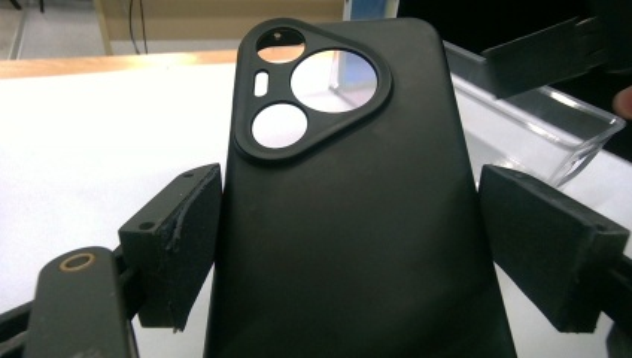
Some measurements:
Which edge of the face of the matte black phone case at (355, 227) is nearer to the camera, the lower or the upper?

The lower edge

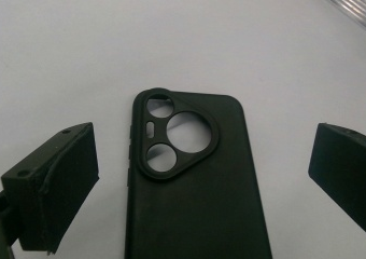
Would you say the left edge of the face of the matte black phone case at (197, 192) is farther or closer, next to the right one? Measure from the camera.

Closer

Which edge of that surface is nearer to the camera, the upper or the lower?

The lower edge

